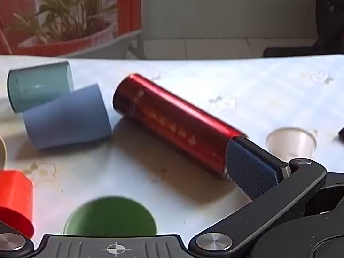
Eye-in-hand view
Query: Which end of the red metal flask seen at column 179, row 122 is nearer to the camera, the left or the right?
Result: Right
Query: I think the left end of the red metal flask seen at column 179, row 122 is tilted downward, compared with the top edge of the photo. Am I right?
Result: No
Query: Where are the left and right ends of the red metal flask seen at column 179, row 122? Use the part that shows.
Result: column 120, row 83 and column 238, row 160
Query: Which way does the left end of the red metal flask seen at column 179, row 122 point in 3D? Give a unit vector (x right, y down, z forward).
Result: [-0.74, -0.51, 0.45]
